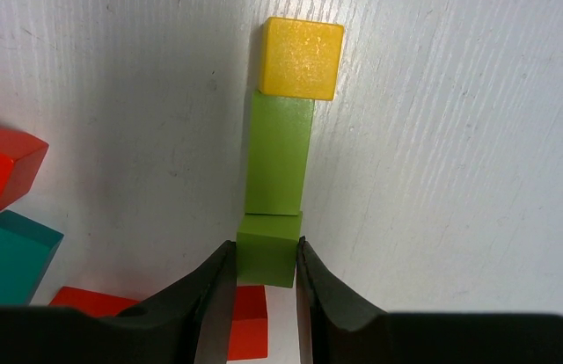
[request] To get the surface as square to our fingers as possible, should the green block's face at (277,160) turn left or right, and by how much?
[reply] Turn it 7° left
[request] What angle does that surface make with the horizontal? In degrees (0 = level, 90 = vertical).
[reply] 1°
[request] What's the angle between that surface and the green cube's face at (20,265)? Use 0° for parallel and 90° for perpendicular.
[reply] 3°
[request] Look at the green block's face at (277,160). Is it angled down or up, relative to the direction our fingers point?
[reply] Up
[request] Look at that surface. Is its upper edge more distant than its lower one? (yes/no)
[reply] No
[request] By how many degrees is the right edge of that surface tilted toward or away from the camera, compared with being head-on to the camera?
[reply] 5° away
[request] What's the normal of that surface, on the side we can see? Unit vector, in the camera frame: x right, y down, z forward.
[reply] x=0.10, y=0.36, z=-0.93
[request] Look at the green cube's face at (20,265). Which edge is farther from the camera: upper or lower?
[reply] Lower
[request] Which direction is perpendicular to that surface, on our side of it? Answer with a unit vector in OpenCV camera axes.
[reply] x=0.14, y=0.32, z=-0.94
